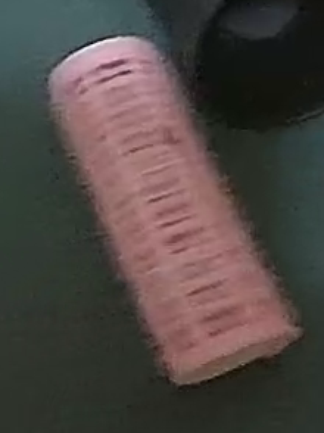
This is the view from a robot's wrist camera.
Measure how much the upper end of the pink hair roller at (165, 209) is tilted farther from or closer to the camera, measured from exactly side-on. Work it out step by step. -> Ends: upper (89, 45); lower (243, 370)
Axis, lower to upper (right, down, forward): [-0.39, -0.86, 0.32]
Result: 20 degrees farther
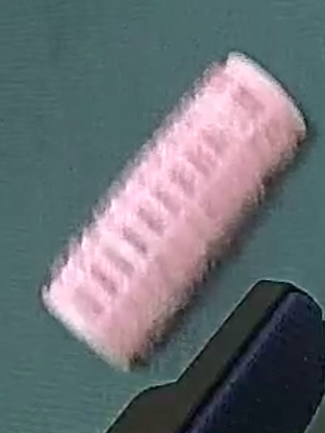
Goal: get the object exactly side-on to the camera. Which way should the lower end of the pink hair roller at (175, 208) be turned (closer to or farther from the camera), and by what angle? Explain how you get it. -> Ends: lower (84, 343); upper (272, 77)
Axis, upper to lower (right, down, forward): [-0.61, 0.79, -0.08]
Result: Turn it 6 degrees farther from the camera
